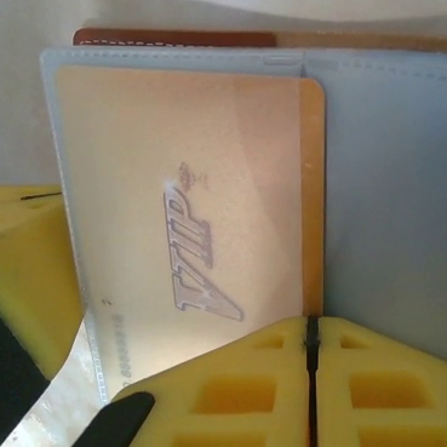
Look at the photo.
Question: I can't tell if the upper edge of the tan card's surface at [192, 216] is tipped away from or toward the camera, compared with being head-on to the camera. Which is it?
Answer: toward

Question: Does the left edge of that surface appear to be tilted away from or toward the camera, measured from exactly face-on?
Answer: away

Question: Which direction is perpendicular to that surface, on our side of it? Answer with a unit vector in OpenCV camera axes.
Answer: (-0.48, 0.40, -0.78)

